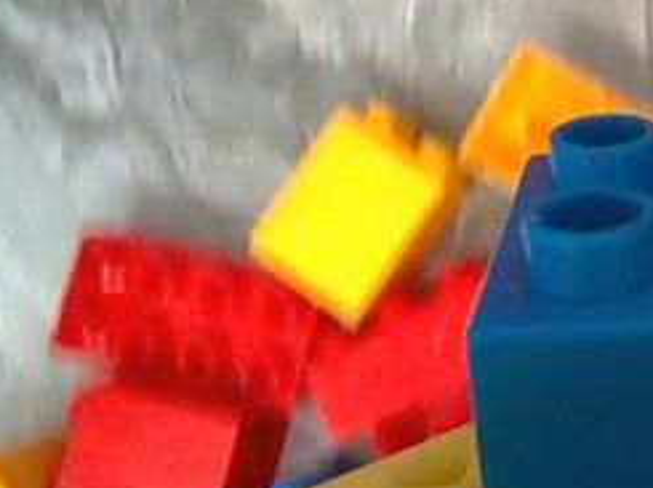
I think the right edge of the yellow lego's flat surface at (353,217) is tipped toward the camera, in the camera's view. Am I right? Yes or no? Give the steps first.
Normal (right, down, forward): [-0.36, 0.00, -0.93]
Result: Yes
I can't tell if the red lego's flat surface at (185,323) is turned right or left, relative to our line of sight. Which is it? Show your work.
Normal (right, down, forward): [-0.41, -0.06, -0.91]
Result: Left
